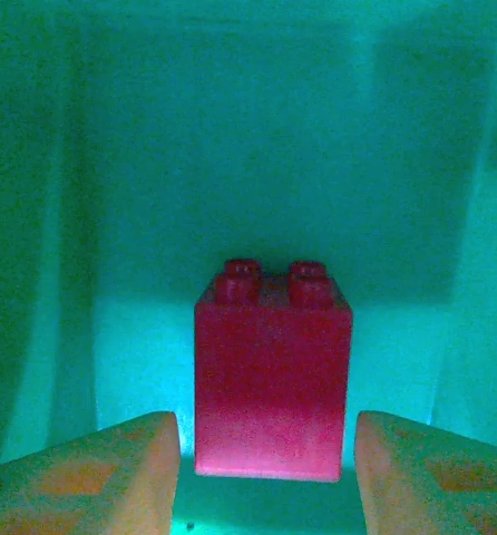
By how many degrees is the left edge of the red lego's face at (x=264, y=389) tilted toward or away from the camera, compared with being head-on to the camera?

Away by 1 degree

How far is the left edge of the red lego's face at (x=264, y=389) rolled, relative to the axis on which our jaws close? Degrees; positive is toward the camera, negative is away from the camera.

-1

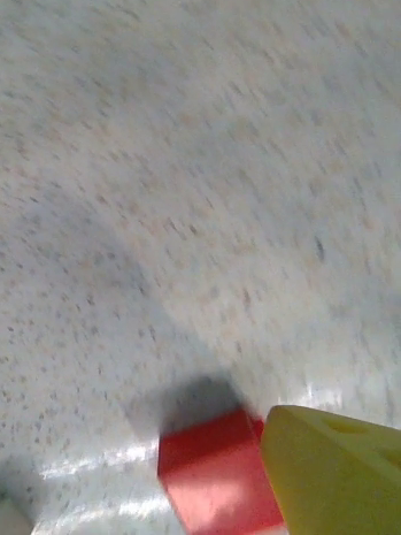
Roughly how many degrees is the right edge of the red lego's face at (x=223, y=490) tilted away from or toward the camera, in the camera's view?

Away by 4 degrees

